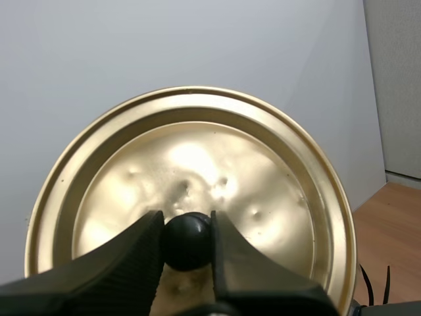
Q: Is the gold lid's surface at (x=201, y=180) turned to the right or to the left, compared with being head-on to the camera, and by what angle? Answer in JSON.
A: {"direction": "left", "degrees": 4}
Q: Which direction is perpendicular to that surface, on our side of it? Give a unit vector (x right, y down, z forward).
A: (-0.03, -0.21, -0.98)
